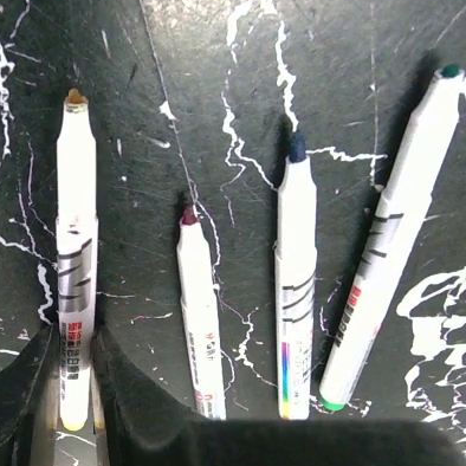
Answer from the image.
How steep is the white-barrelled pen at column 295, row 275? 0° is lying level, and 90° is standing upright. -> 3 degrees
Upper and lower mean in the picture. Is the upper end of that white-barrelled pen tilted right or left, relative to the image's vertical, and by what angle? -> right by 1 degree
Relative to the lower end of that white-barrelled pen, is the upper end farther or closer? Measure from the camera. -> closer
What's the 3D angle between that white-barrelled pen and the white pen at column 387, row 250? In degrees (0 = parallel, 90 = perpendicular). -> 6 degrees
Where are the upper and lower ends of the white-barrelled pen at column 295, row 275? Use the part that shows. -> column 296, row 131 and column 293, row 419
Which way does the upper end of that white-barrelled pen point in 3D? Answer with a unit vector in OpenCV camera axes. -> [-0.09, -0.74, -0.66]
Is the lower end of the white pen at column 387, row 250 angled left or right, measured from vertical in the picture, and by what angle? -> left by 20 degrees
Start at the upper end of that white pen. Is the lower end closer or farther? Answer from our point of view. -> farther
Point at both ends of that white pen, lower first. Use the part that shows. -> column 330, row 409 and column 453, row 65
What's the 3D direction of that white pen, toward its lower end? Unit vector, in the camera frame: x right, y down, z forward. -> [-0.02, 0.76, 0.65]
